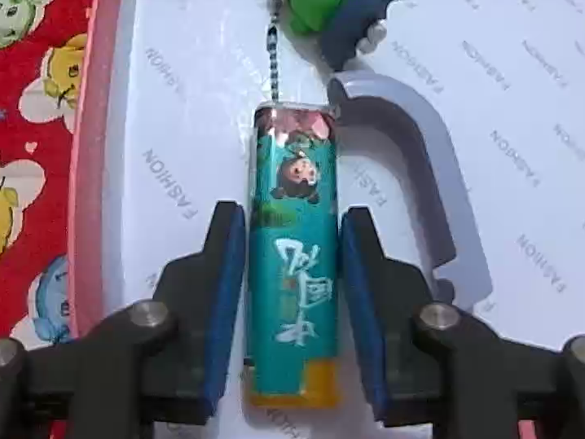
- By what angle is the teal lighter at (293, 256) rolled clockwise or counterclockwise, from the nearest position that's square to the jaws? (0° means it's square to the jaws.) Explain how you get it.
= Ends: upper (294, 102); lower (292, 407)
Axis, lower to upper (right, down, forward): [0.01, -0.98, 0.22]
Fingers: [-0.02, -0.50, 0.87]
Result: Clockwise by 1 degree.
